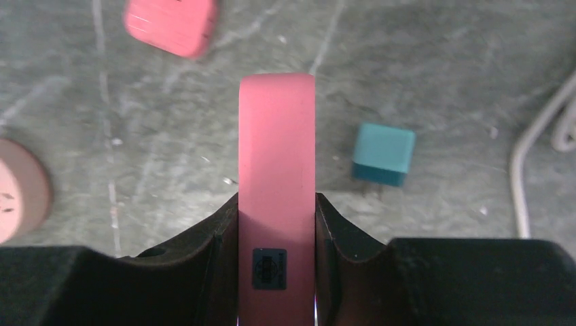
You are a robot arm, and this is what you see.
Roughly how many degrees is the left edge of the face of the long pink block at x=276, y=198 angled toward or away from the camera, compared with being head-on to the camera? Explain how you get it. Normal (right, down, forward): (-0.05, -0.08, -1.00)
Result: 5° away.
